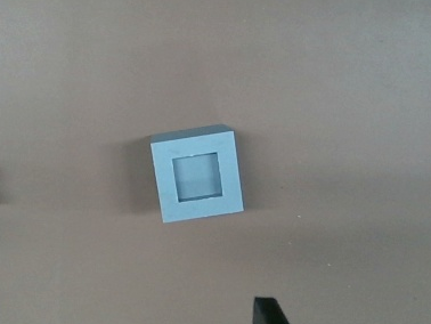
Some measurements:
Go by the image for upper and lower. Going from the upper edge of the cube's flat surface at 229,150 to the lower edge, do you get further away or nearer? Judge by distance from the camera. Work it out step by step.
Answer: Normal (right, down, forward): x=0.13, y=0.18, z=-0.98
Result: Further away.
